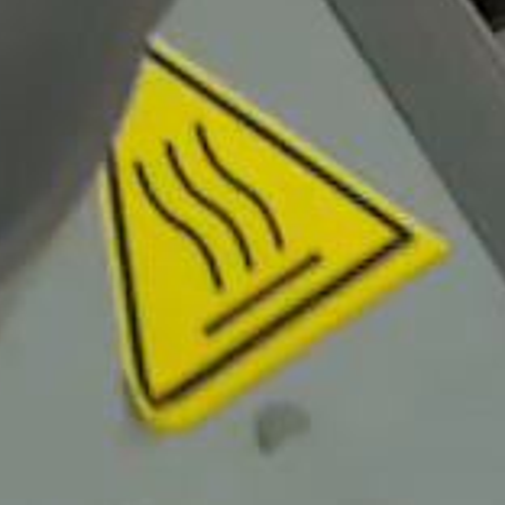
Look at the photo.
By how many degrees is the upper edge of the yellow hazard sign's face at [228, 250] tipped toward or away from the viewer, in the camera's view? 21° away from the viewer.
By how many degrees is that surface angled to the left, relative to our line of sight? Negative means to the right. -25
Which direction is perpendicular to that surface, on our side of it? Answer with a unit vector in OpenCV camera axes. [0.41, -0.33, -0.85]
